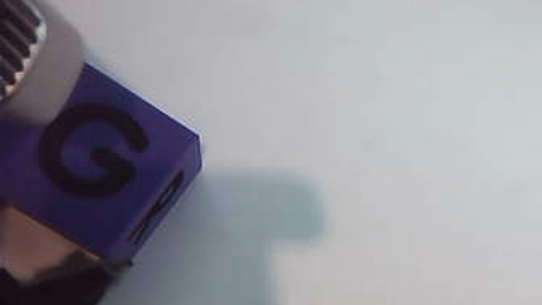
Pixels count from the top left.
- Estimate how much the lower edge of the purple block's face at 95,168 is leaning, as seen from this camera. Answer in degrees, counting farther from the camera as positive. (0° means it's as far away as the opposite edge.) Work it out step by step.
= Normal (right, down, forward): (0.08, -0.24, -0.97)
Result: -12
